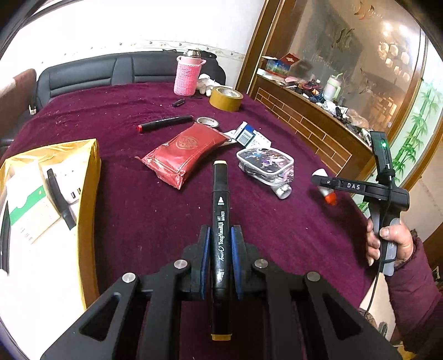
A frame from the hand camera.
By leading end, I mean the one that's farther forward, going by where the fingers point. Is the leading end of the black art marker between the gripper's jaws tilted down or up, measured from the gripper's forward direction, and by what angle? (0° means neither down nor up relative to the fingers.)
Up by 38°.
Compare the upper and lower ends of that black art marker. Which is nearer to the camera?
Lower.
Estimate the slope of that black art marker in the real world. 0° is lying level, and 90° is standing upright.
7°.
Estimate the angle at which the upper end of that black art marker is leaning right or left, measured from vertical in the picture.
0°.
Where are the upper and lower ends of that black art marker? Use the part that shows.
(220, 160) and (222, 340)
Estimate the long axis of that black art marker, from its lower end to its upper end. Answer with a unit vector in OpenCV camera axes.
x=-0.01, y=-0.78, z=0.63
